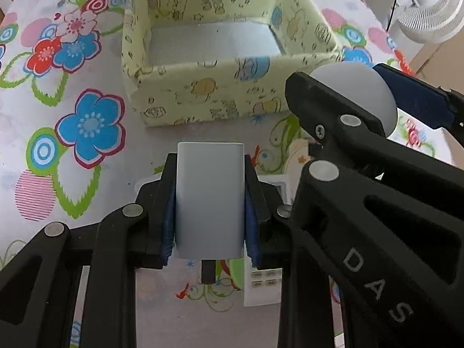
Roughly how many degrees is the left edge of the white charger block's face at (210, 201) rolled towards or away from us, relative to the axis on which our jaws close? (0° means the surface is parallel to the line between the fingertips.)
0 degrees
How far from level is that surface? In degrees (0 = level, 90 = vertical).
11 degrees
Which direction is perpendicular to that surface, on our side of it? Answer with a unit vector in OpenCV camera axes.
[0.10, -0.06, -0.99]
